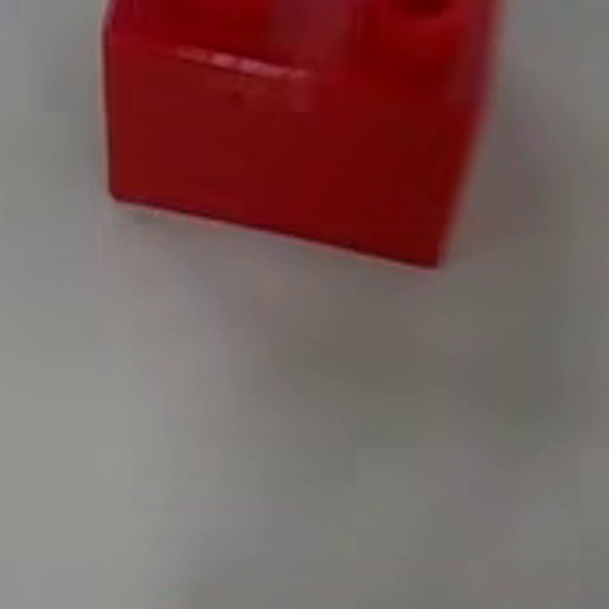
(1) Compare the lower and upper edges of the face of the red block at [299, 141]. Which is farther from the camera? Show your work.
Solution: Normal (right, down, forward): (-0.13, 0.76, -0.64)
Result: The lower edge
